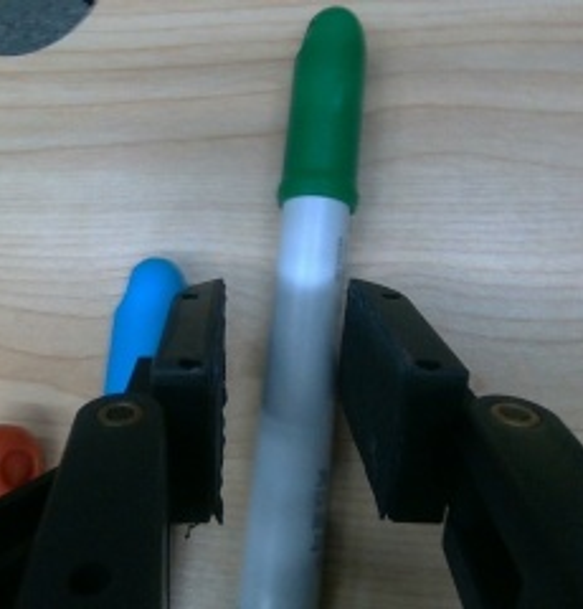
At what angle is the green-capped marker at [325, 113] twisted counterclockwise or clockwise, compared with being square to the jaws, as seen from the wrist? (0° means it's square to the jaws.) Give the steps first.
Ends: upper [336, 9]; lower [316, 206]
Axis, lower to upper (right, down, forward): [0.11, -0.98, 0.19]
Fingers: [-0.11, -0.30, 0.95]
Result: CW by 8 degrees

